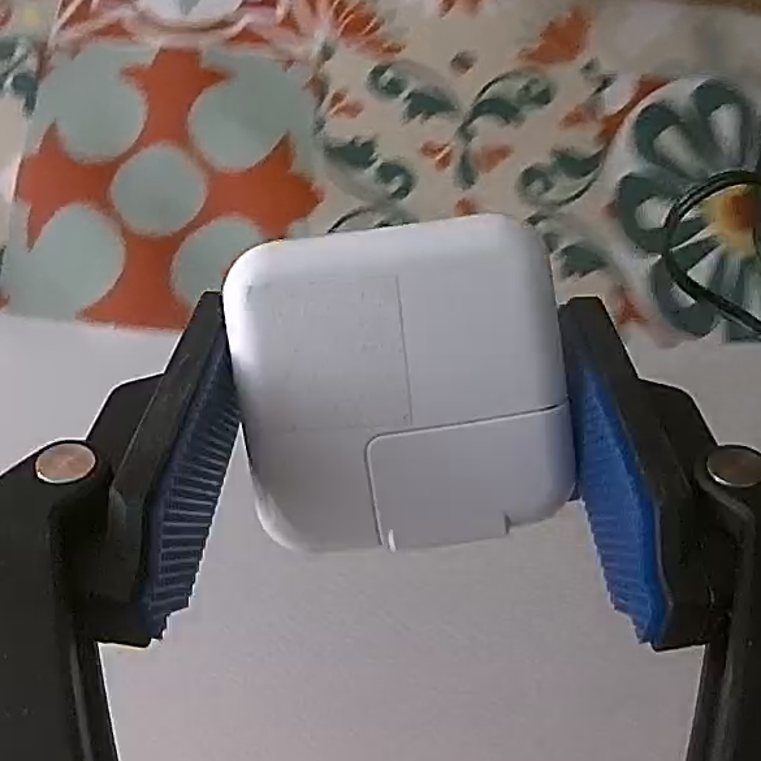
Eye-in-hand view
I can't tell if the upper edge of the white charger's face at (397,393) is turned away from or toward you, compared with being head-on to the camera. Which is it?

Toward.

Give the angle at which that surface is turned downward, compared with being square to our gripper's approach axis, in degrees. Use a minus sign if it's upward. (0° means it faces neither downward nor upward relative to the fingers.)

-25

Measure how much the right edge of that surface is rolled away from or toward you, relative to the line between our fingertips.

0 degrees.

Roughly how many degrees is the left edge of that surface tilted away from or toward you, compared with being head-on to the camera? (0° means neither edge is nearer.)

Toward by 1 degree.

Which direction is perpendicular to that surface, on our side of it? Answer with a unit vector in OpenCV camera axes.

x=0.00, y=0.17, z=-0.99

